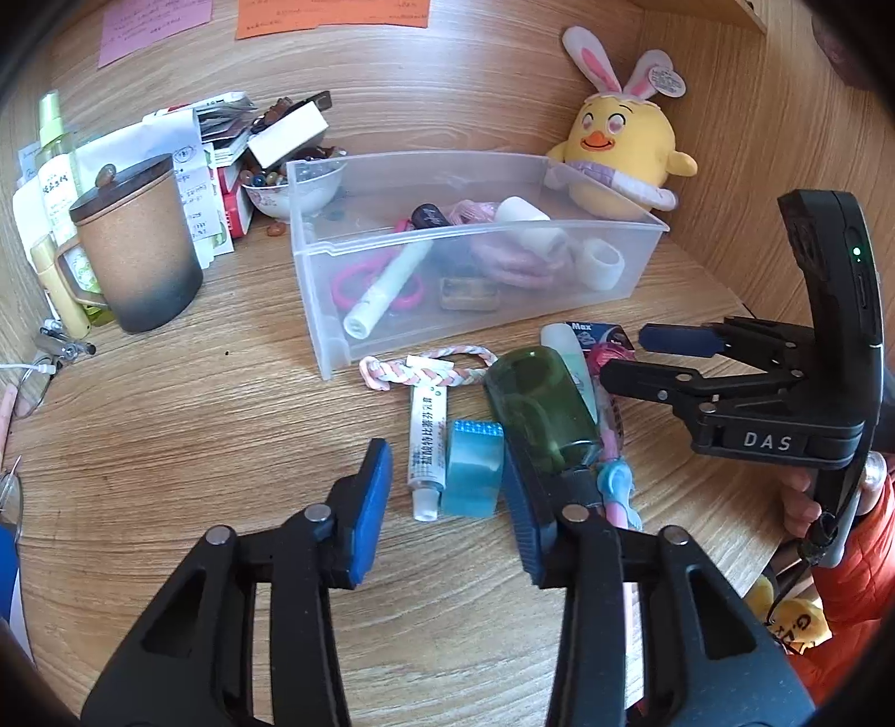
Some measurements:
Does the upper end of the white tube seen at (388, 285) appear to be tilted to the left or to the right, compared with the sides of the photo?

Right

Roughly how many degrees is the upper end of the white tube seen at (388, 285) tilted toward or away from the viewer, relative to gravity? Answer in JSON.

{"direction": "away", "degrees": 7}

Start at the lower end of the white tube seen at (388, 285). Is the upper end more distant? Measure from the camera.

No

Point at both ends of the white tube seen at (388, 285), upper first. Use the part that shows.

(427, 236) and (351, 336)

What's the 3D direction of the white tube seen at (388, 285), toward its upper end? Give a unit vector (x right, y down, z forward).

[0.62, -0.65, -0.43]

